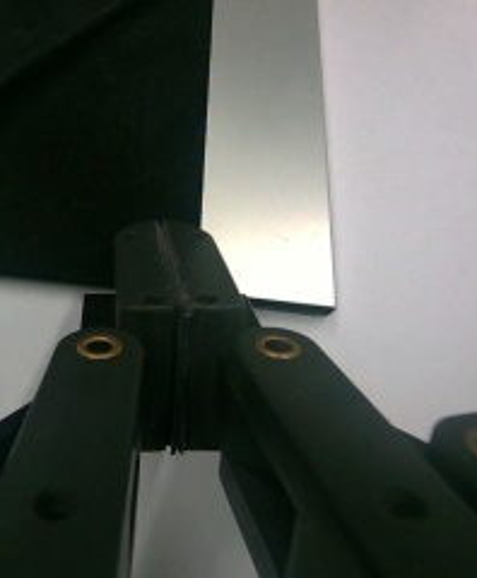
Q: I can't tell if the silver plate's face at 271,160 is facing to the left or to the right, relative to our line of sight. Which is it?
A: to the right
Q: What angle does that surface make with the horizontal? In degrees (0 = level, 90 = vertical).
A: 0 deg
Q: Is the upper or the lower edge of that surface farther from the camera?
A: the upper edge
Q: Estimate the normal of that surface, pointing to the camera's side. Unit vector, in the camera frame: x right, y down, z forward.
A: [0.24, -0.40, -0.88]
